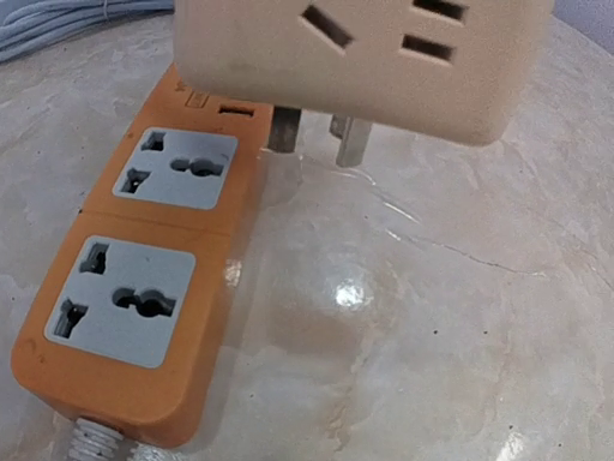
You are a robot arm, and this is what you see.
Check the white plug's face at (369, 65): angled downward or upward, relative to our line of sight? downward
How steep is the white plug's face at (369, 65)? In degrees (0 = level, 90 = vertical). 78°
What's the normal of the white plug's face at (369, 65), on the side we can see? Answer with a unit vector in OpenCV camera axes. [-0.05, 0.62, -0.78]
